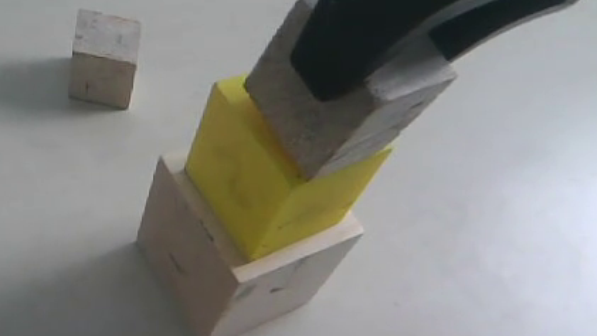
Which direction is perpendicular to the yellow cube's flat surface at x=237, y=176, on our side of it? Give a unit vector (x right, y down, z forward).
[-0.74, 0.28, -0.61]

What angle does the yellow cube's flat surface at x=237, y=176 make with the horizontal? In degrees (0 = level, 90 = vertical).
89°

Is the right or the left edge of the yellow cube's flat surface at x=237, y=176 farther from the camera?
left

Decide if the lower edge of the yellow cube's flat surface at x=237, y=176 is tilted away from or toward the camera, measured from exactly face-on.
away

